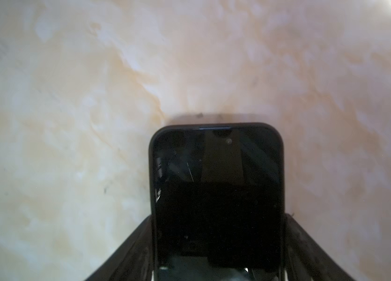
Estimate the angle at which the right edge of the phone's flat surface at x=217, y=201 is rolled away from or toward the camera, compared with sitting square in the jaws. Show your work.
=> Normal (right, down, forward): [-0.14, 0.06, -0.99]
Line between the fingertips: [0.99, 0.00, -0.13]
Result: toward the camera by 1°
